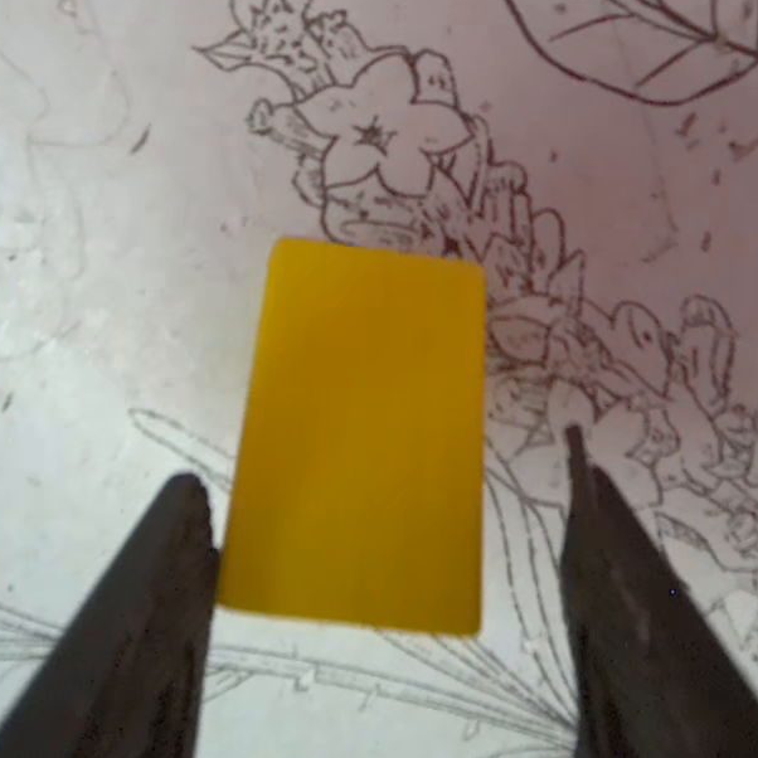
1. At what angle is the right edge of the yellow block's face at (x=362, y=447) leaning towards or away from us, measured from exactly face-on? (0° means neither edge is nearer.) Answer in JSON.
{"direction": "away", "degrees": 2}
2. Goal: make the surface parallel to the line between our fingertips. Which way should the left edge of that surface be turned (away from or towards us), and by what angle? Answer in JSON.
{"turn": "away", "degrees": 4}
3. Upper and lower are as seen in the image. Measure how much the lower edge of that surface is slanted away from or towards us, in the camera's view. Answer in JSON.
{"direction": "towards", "degrees": 5}
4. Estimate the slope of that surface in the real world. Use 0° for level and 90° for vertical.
37°
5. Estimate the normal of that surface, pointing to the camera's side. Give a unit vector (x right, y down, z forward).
(0.06, -0.15, -0.99)
